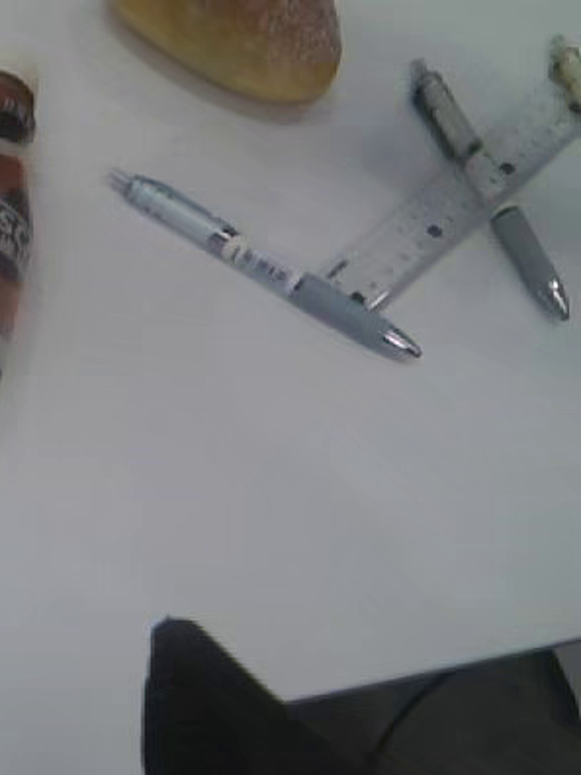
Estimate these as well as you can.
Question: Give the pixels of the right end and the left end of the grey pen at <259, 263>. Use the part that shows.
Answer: <418, 358> and <111, 173>

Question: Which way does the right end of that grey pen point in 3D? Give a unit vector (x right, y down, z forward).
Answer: x=0.83, y=0.56, z=0.02

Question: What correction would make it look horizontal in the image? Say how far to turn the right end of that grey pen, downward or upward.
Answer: Turn it 31 degrees upward.

